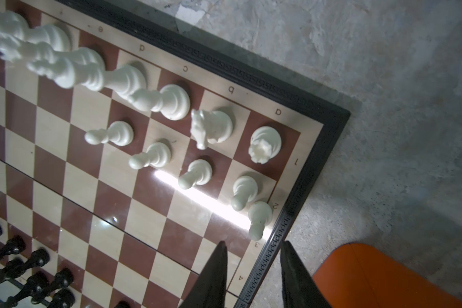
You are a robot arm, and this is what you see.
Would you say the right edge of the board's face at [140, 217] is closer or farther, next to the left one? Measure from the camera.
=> Closer.
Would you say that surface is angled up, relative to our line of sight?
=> No.
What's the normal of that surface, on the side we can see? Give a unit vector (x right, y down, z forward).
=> [-0.30, 0.22, -0.93]
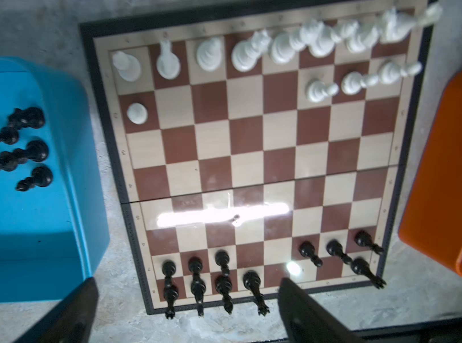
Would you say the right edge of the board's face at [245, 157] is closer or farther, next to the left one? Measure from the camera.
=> Farther.
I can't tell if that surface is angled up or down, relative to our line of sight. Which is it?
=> Down.
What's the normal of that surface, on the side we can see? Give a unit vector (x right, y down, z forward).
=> [0.24, 0.28, -0.93]
